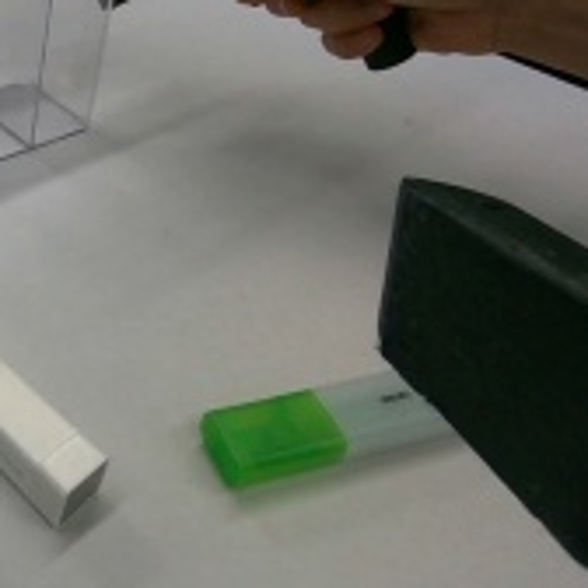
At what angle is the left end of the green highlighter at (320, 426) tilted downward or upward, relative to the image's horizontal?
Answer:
down by 13 degrees
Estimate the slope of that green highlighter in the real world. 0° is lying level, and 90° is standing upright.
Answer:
1 degree
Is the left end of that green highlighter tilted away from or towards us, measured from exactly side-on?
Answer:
towards
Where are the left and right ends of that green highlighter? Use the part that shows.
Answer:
(208, 452) and (440, 398)
